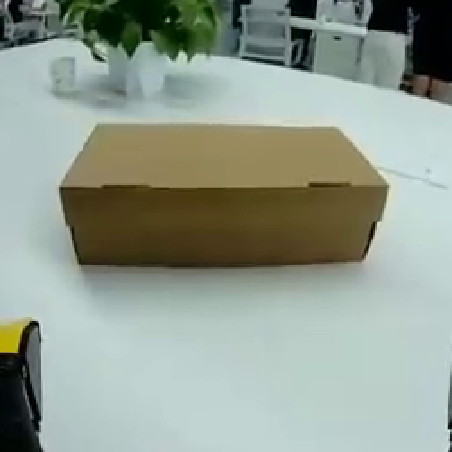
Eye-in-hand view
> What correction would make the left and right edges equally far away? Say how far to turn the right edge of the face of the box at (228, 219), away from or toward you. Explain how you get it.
Normal (right, down, forward): x=0.08, y=0.61, z=-0.79
Result: Turn it toward me by 6°
